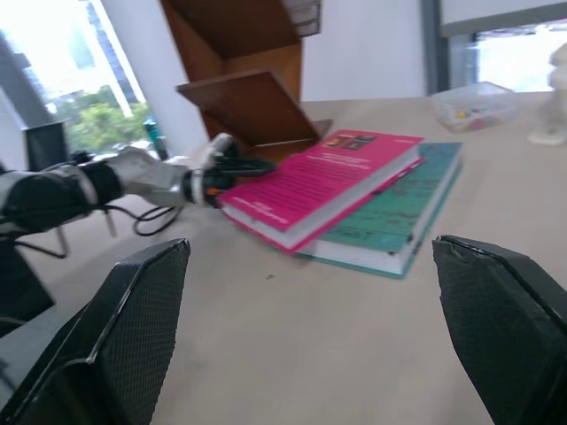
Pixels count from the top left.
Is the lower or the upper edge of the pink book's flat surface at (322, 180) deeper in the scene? the upper edge
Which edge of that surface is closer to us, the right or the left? the right edge
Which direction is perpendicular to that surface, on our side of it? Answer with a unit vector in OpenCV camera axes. (-0.26, -0.83, -0.50)
